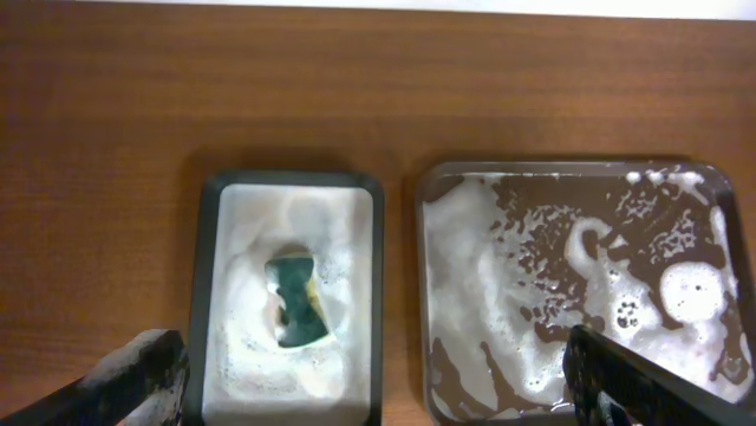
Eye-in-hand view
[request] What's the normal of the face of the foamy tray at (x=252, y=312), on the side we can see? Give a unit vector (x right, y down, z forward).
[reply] [0.09, -0.18, -0.98]
